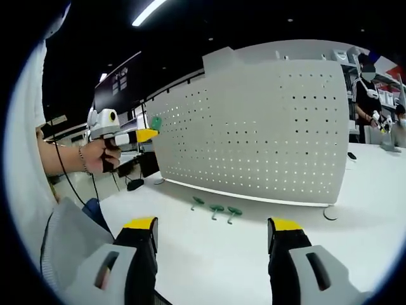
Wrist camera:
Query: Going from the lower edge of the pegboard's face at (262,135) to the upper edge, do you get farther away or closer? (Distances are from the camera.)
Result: closer
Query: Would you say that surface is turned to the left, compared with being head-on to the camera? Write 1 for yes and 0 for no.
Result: 1
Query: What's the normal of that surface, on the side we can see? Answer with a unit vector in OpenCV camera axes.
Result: x=-0.59, y=0.30, z=-0.75
